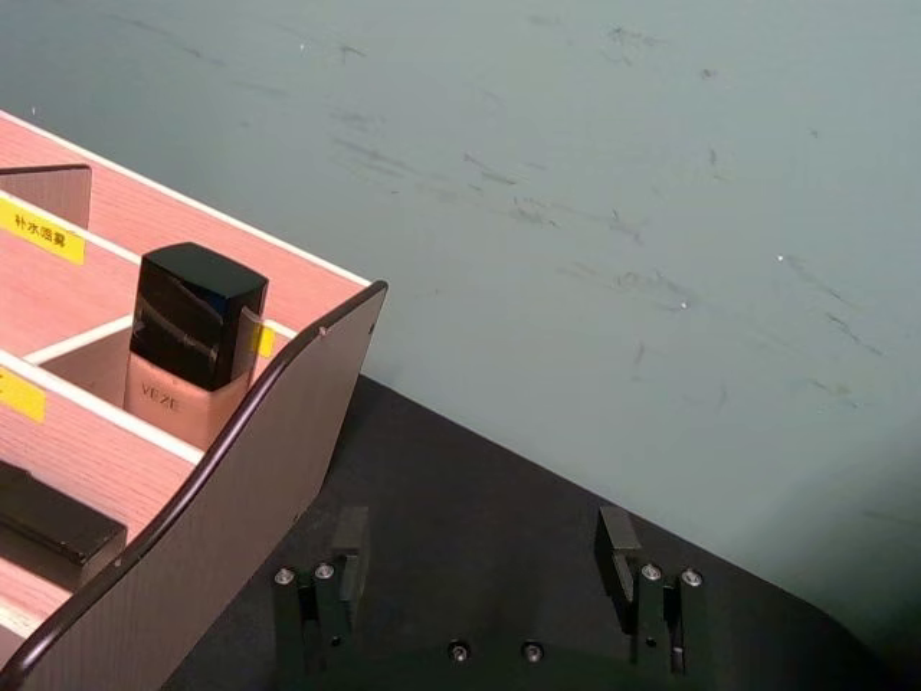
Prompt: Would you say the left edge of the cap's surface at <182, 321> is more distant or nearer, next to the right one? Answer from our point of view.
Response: more distant

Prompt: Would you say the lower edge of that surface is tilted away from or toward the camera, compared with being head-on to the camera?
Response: away from the camera

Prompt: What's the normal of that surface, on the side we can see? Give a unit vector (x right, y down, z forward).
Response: (-0.23, 0.36, -0.91)

